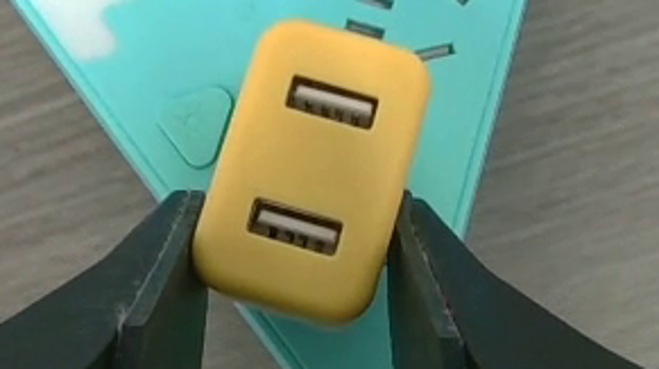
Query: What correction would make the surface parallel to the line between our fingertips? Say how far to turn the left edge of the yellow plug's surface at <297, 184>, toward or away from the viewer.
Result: Turn it toward the viewer by 2°.
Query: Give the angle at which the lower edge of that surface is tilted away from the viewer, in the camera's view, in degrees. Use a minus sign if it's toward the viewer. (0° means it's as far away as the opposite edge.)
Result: -5
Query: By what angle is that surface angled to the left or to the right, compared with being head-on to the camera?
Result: To the left by 3°.
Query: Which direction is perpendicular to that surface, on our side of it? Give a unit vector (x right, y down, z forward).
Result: x=-0.01, y=-0.08, z=-1.00
